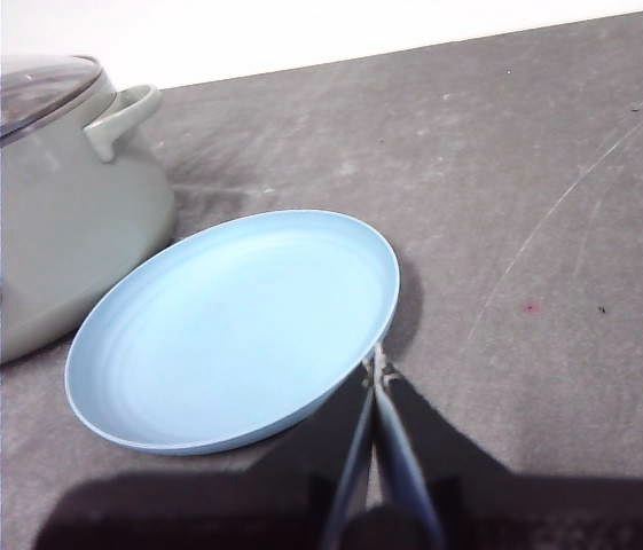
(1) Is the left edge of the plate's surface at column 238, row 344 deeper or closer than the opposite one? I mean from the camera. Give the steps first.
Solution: Normal (right, down, forward): x=-0.25, y=-0.76, z=-0.60
Result: deeper
